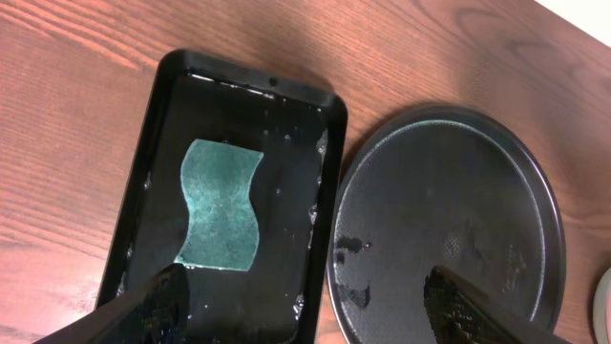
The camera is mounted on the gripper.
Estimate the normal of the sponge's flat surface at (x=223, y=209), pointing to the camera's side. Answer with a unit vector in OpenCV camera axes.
[0.30, -0.08, -0.95]
